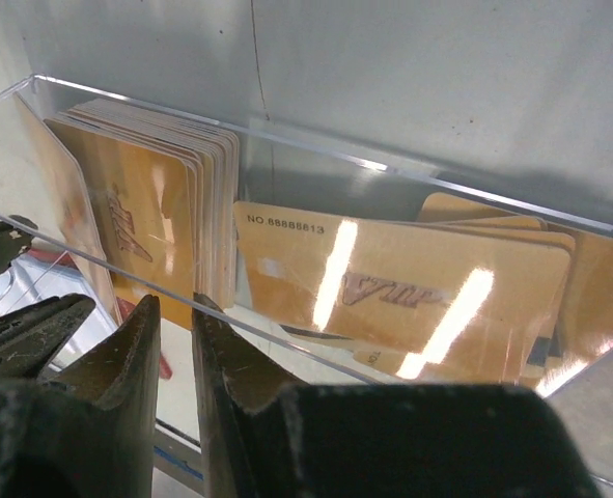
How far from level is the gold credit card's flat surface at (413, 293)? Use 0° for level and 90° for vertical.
4 deg
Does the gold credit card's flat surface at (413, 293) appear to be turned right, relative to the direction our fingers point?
No
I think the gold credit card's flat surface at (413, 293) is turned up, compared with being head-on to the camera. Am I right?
No
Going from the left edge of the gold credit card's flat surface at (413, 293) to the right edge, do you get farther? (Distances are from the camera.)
No
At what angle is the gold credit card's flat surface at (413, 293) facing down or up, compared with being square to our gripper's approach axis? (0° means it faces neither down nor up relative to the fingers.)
Up by 6 deg
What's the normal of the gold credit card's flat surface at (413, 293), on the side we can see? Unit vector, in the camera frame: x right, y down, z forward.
[-0.31, 0.61, -0.73]
